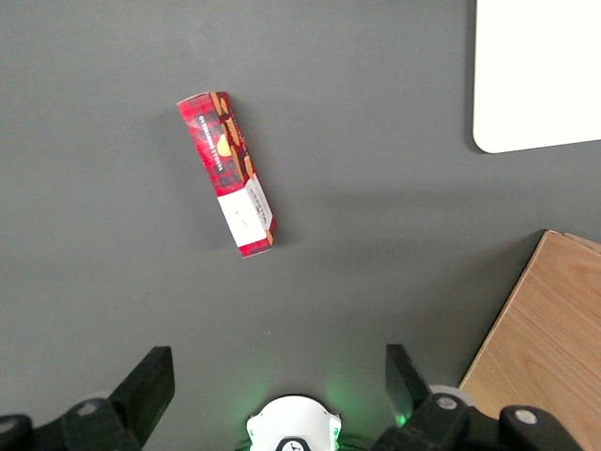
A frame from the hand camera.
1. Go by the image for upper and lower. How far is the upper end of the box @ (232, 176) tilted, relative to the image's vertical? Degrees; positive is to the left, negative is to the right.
21
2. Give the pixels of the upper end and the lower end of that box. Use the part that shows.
(200, 93) and (262, 252)
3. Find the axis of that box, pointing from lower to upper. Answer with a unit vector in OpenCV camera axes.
[-0.31, -0.91, -0.28]
